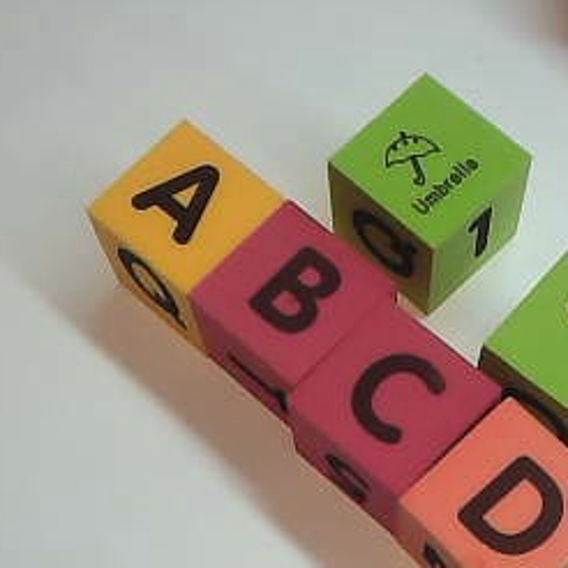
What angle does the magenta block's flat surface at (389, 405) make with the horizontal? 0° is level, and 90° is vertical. 0 degrees
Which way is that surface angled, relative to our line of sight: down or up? up
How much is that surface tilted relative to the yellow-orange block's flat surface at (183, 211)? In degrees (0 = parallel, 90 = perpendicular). 0 degrees
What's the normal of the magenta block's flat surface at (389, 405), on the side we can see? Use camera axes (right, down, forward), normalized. x=-0.09, y=-0.48, z=-0.87
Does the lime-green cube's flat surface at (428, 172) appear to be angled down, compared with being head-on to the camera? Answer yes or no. no
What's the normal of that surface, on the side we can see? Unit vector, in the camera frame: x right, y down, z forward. x=-0.09, y=-0.48, z=-0.87
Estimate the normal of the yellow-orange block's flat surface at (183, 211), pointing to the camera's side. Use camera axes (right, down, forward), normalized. x=-0.09, y=-0.48, z=-0.87
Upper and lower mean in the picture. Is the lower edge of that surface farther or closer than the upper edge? closer
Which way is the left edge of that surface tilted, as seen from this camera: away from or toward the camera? away
